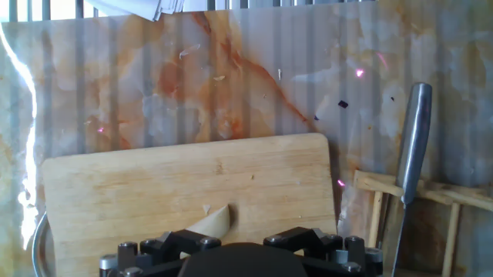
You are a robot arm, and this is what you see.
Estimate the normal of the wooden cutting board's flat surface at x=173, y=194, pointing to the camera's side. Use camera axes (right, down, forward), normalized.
[0.01, 0.00, -1.00]
